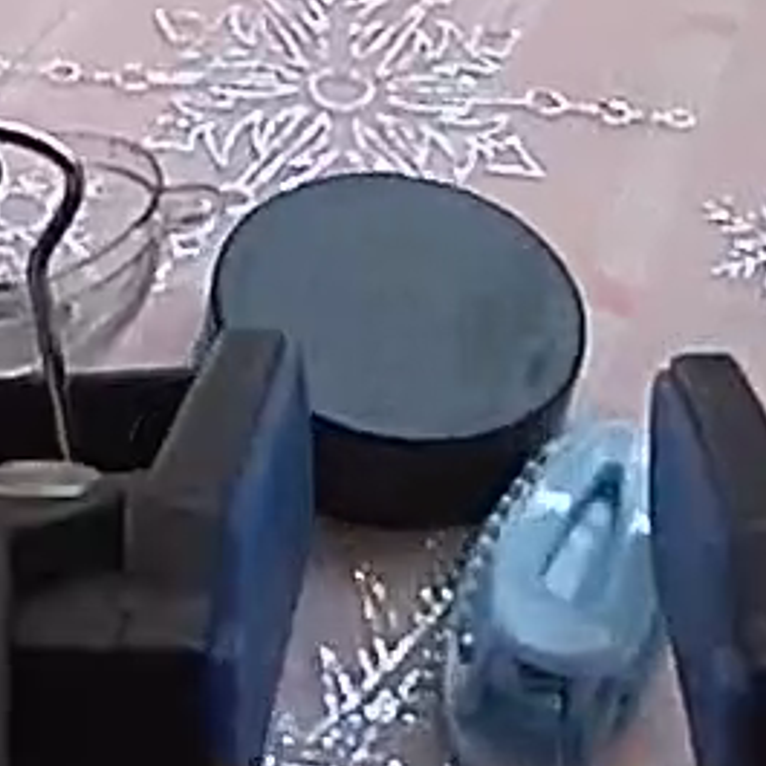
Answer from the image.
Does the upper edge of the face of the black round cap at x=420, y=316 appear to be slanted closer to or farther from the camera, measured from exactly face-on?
farther from the camera
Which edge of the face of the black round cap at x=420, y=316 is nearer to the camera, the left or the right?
the left edge
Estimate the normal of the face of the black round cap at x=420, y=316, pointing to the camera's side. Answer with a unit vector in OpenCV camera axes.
(0.11, -0.68, -0.73)
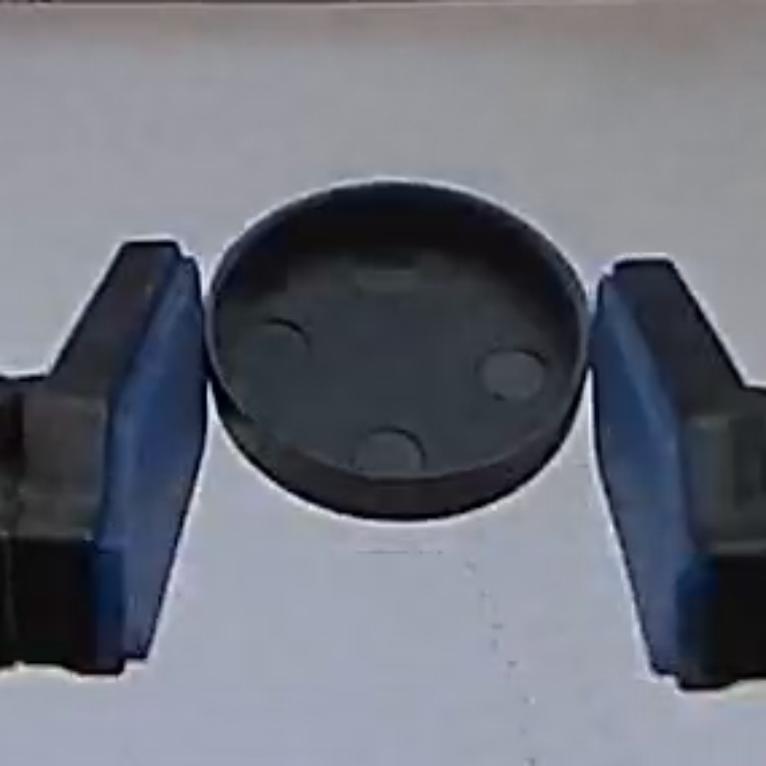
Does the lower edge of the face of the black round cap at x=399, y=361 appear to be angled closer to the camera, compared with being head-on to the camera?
yes
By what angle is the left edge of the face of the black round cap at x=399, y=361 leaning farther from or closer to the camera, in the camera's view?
farther from the camera by 5 degrees
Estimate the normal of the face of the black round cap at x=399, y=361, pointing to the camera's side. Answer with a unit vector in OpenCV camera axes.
(-0.08, -0.44, -0.89)
